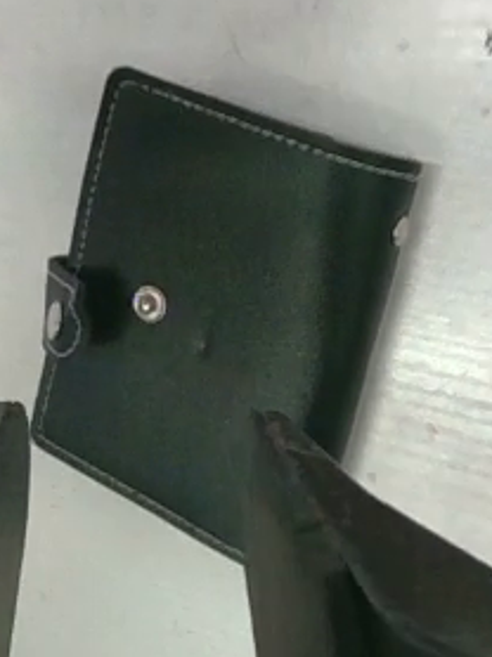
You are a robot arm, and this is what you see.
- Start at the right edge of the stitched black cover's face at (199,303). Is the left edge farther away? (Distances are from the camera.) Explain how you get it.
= Normal (right, down, forward): [-0.46, 0.20, -0.86]
Result: yes
